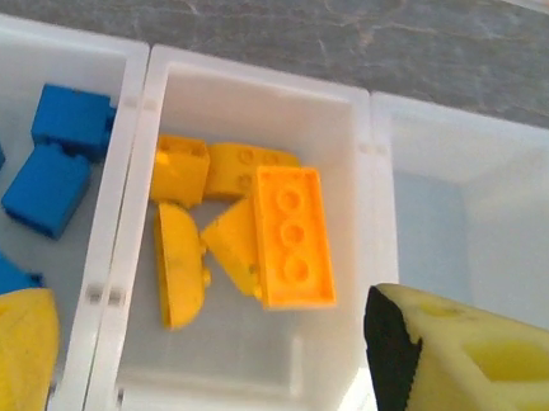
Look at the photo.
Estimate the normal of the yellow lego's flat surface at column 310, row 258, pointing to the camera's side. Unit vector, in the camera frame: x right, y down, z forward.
(0.24, -0.27, -0.93)
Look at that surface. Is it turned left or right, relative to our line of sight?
right
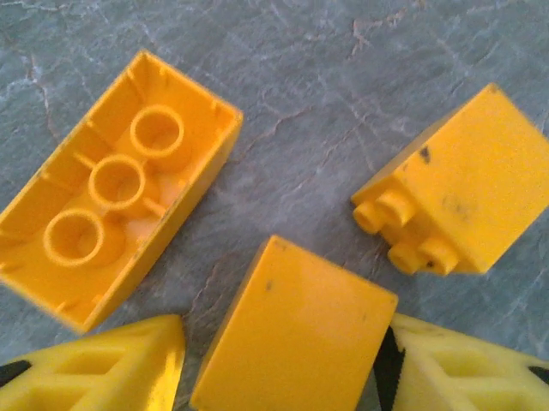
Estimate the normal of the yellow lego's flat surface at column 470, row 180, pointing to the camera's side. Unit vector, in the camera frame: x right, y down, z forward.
(0.12, -0.18, -0.98)
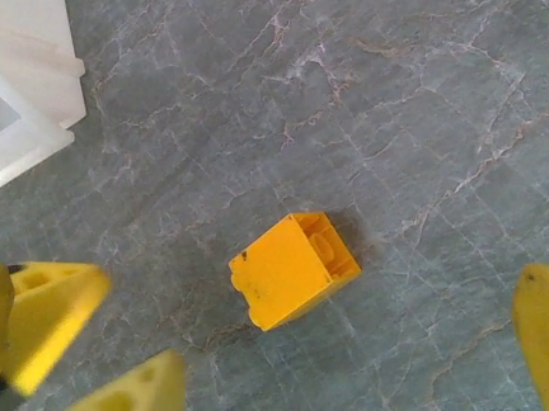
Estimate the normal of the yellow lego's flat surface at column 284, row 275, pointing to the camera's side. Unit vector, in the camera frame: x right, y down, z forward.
(-0.50, 0.01, -0.87)
